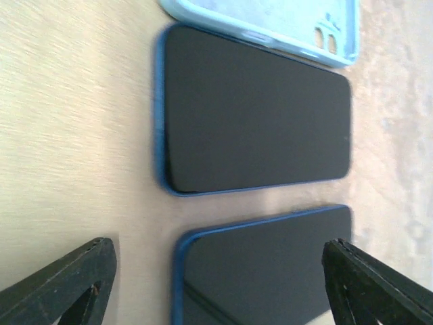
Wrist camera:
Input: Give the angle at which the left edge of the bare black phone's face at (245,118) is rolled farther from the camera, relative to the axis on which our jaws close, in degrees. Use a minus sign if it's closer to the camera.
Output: -37
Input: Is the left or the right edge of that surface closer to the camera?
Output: Left
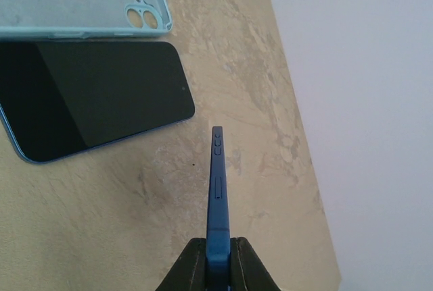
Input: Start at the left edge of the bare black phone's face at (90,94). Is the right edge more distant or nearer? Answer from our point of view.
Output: More distant
